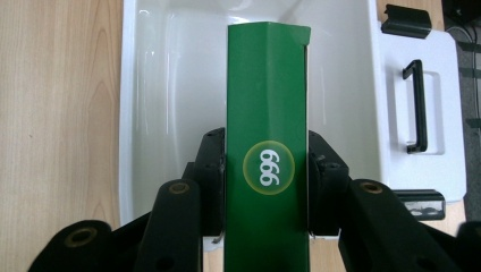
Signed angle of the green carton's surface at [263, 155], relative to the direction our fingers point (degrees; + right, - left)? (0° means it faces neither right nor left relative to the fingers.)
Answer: -2
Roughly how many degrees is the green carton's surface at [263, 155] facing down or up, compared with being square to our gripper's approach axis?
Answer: 22° up.
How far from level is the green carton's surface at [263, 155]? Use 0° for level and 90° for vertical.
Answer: 10°.
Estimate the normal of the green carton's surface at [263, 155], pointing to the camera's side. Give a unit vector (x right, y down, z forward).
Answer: [-0.03, -0.07, -1.00]
